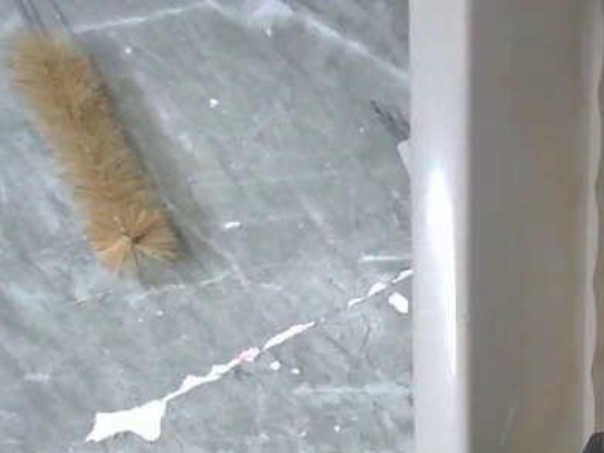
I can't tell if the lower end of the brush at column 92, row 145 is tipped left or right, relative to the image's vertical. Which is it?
right
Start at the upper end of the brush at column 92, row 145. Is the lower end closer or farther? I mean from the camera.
closer
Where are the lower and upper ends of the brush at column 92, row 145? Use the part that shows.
column 144, row 266 and column 26, row 3
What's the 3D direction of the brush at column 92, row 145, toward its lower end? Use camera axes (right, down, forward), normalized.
x=0.31, y=0.90, z=-0.31
